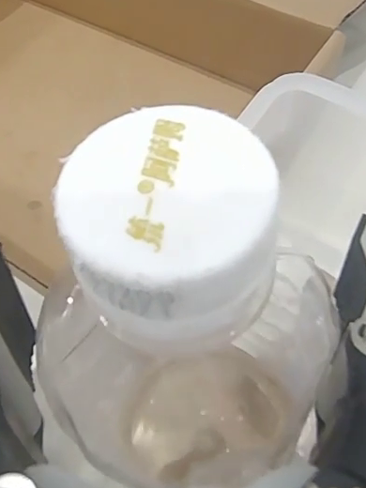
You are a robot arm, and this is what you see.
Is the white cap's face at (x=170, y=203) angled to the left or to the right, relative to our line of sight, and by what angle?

to the left by 4°

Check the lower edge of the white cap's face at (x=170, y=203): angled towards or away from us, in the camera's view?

towards us

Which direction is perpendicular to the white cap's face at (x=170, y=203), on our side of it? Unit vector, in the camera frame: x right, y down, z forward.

(-0.03, -0.47, -0.88)

